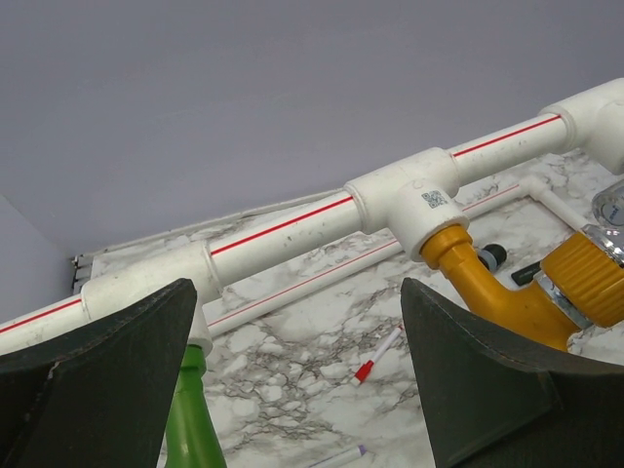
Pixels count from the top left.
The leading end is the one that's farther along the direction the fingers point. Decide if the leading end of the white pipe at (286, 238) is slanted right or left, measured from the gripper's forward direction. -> right
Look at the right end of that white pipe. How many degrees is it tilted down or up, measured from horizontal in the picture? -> up by 21 degrees
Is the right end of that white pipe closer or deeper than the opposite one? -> deeper
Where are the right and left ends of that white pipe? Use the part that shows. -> (357, 210) and (213, 266)
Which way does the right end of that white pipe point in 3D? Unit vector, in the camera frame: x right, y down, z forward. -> x=0.91, y=-0.36, z=0.22
